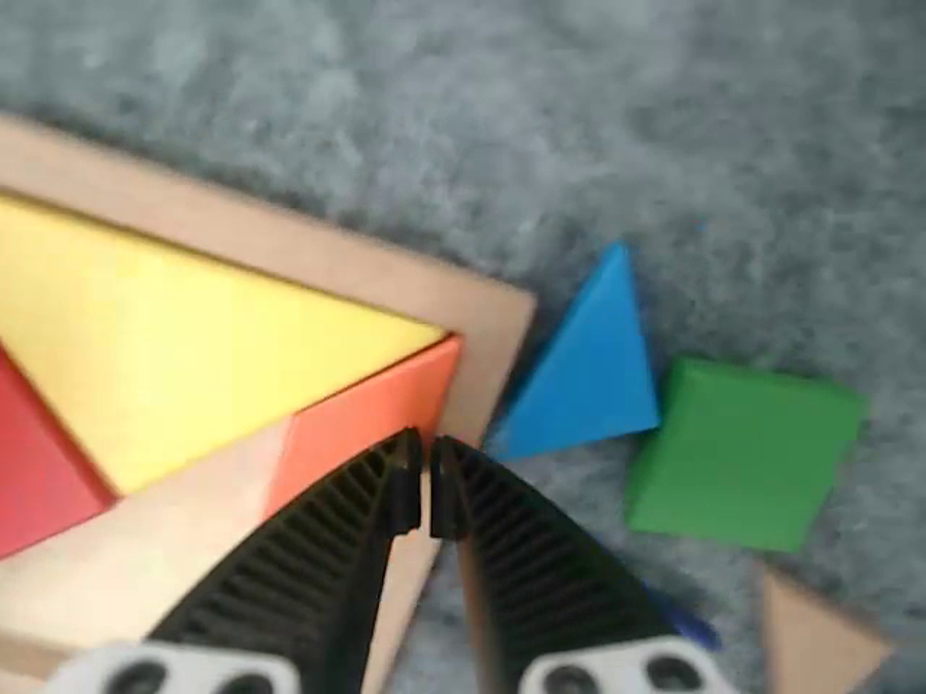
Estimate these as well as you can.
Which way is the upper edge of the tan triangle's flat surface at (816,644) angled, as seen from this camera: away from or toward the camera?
Toward
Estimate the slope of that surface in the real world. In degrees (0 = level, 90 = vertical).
3°
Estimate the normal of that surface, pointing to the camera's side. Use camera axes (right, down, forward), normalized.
x=-0.03, y=0.30, z=-0.95
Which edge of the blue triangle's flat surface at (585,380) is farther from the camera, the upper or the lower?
Lower
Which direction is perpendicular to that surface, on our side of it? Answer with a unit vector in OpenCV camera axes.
x=-0.05, y=0.34, z=-0.94
